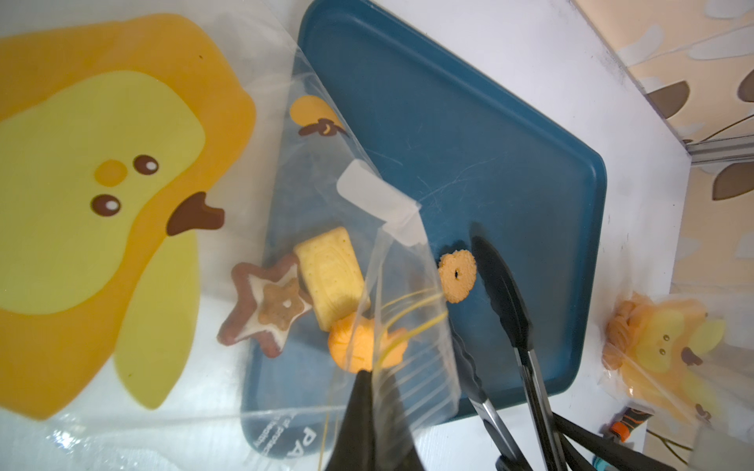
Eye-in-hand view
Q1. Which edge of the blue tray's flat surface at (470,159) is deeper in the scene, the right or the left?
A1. The right edge

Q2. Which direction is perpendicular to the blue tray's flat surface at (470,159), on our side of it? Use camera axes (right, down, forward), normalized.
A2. (0.48, 0.07, -0.88)

